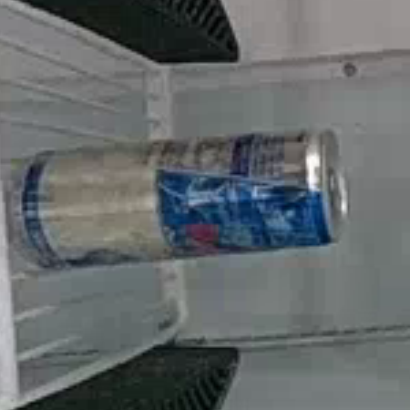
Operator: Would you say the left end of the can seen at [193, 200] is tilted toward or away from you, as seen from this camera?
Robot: away from me
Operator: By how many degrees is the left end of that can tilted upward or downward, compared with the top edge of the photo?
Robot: downward by 8°
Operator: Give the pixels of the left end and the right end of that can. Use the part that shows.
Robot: [8, 224] and [345, 180]
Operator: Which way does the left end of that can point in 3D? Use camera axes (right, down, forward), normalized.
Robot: x=-0.92, y=0.13, z=0.38
